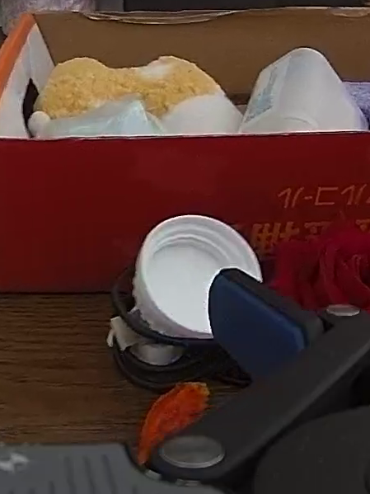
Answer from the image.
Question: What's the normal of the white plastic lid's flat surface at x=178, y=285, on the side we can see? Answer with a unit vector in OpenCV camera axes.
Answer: x=0.49, y=-0.45, z=-0.75

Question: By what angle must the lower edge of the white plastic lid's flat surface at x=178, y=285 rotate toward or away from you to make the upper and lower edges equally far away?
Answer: turn it 27° away from me

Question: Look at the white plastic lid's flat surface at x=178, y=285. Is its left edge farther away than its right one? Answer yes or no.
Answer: no

